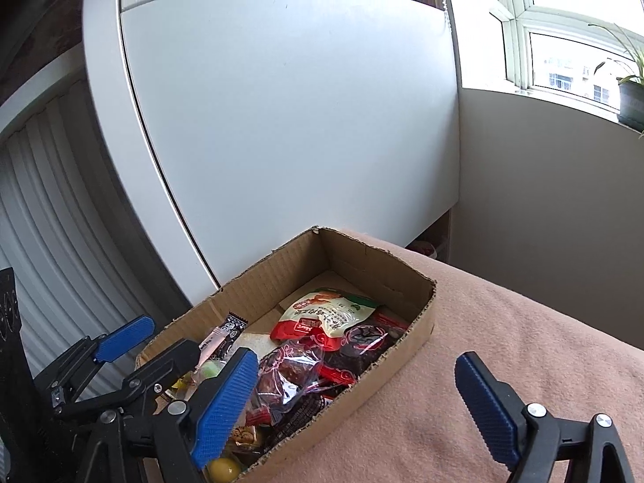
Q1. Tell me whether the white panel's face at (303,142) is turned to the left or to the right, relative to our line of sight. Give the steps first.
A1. Normal (right, down, forward): [0.63, 0.29, -0.72]
Result: To the right

